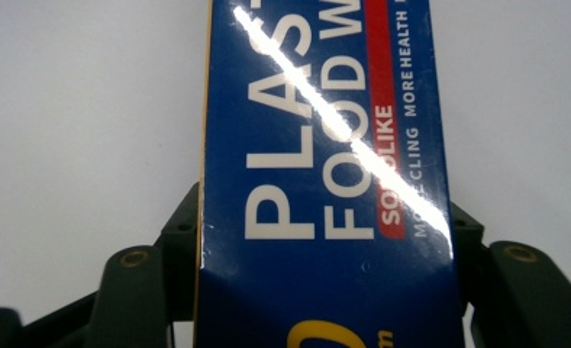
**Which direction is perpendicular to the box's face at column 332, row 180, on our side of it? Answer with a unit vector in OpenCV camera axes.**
x=-0.06, y=-0.22, z=-0.97

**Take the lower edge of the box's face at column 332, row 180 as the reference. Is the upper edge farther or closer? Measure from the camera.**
Farther.

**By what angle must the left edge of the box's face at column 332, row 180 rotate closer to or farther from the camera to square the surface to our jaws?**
Turn it 5 degrees closer to the camera.

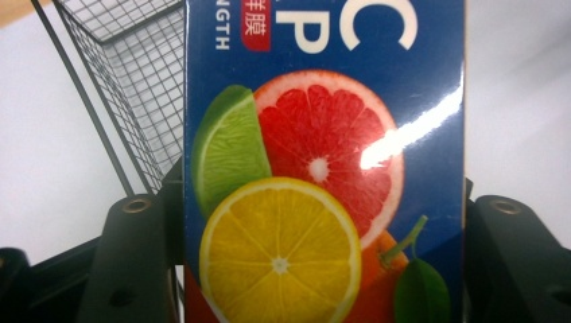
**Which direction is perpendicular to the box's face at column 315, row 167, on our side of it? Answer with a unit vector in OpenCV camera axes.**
x=0.02, y=-0.02, z=-1.00

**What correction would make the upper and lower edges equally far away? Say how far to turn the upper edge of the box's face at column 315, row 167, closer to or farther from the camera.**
0 degrees.

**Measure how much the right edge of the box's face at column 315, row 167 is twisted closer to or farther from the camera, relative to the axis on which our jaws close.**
1 degree farther.

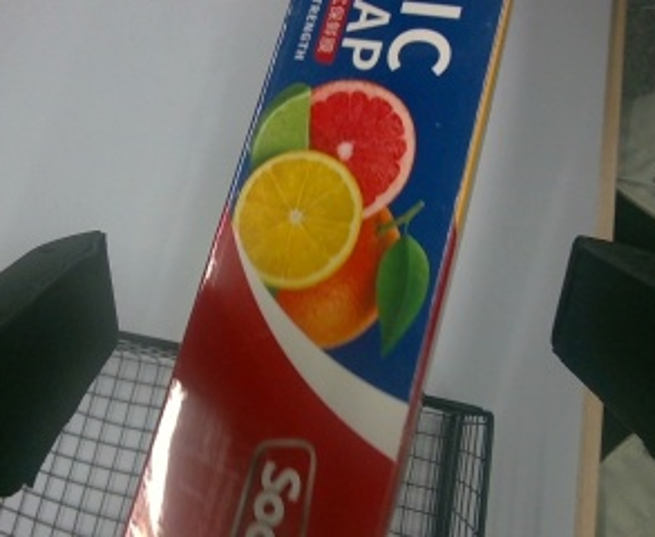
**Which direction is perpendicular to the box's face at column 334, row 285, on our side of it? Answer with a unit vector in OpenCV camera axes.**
x=-0.15, y=-0.25, z=-0.96

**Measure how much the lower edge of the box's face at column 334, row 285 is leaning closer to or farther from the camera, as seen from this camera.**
12 degrees closer.

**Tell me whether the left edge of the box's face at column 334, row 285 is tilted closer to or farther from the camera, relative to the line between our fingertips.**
Farther.

